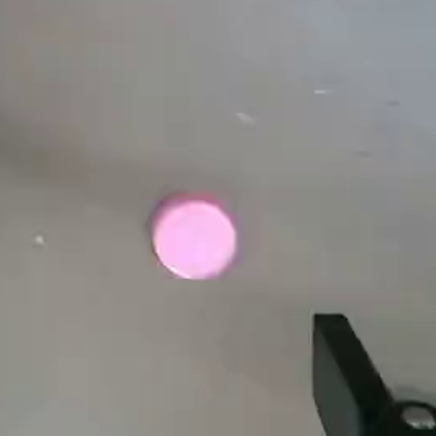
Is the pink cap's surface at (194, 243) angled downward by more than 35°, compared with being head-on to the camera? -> Nope
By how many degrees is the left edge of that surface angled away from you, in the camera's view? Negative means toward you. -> -3
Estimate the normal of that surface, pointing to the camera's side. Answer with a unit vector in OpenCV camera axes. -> x=0.09, y=0.27, z=-0.96
